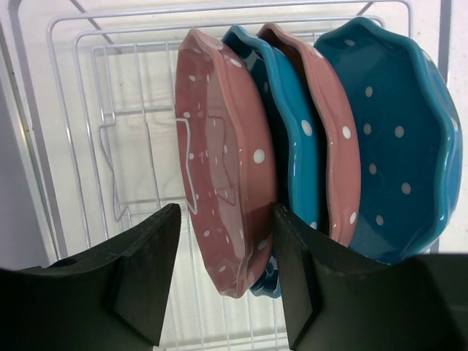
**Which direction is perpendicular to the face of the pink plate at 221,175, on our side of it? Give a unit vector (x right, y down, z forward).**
(-0.93, 0.17, -0.32)

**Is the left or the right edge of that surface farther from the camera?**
Left

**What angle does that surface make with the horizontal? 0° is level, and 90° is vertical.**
73°

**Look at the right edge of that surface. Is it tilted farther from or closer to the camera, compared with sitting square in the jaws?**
Closer

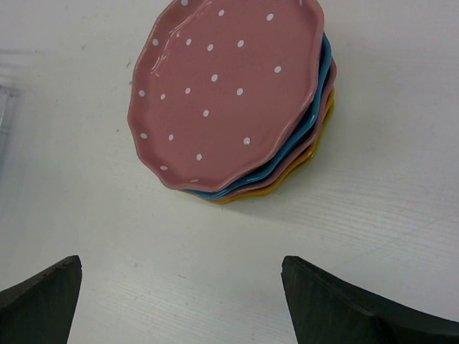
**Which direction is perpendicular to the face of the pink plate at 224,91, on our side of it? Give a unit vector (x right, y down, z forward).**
(-0.51, -0.17, -0.84)

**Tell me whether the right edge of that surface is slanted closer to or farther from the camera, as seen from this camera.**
Closer

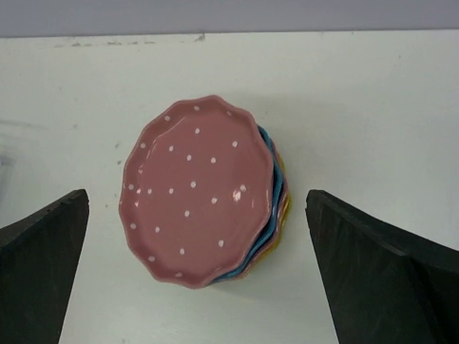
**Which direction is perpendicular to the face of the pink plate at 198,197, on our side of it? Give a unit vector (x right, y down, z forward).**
(-0.49, -0.17, -0.86)

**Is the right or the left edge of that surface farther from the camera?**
Left

